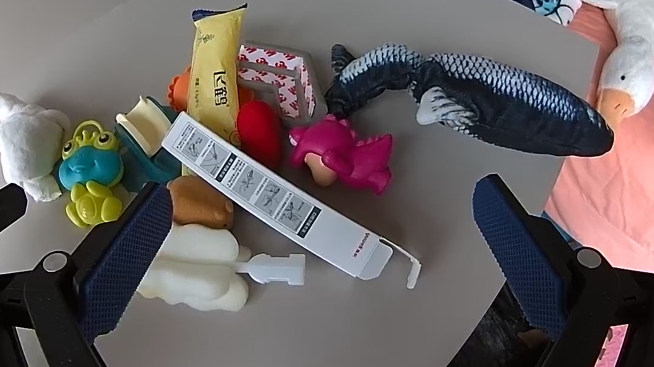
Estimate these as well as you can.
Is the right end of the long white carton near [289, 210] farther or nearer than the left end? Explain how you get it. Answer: Ends: right [416, 282]; left [170, 127]
Axis, left to right (right, down, forward): (0.85, 0.51, -0.13)
Result: Nearer
